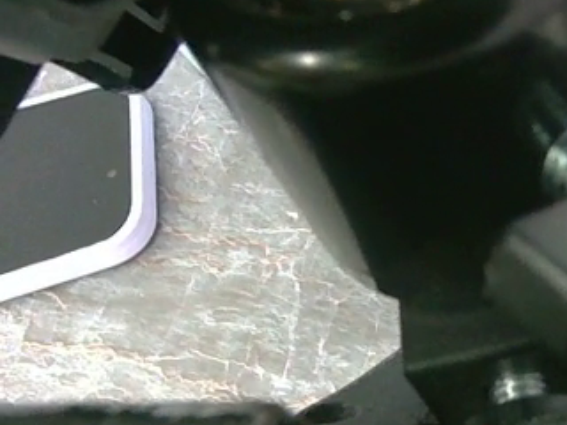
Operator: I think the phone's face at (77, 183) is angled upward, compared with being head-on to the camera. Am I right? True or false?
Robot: True
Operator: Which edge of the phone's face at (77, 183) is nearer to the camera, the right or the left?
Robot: The right edge
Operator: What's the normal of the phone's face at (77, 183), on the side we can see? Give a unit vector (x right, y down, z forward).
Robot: [-0.39, -0.45, -0.80]
